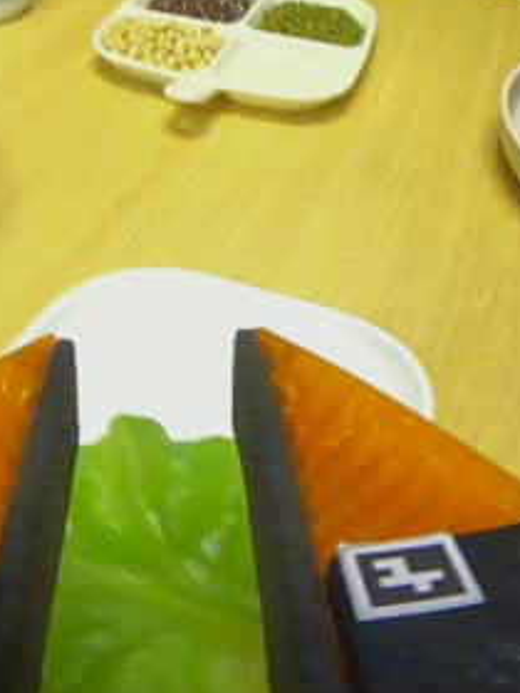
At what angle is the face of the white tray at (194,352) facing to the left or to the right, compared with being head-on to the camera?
4 deg right.
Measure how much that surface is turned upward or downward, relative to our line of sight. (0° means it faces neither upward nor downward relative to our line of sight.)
37 deg up.
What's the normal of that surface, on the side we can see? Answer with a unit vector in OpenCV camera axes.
(0.11, -0.61, -0.79)
